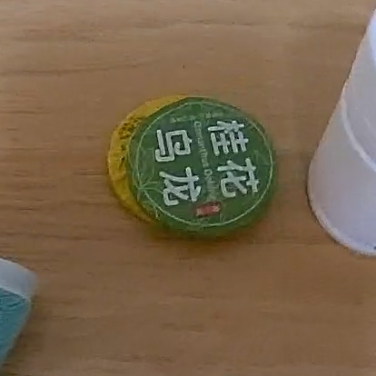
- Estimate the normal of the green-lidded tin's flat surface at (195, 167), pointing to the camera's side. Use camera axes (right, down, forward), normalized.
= [0.05, -0.39, -0.92]
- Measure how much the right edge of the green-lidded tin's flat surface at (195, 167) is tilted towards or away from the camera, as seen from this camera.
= Away by 4 degrees.
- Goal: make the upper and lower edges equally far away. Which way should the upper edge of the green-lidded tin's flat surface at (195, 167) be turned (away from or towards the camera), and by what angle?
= Turn it towards the camera by 25 degrees.
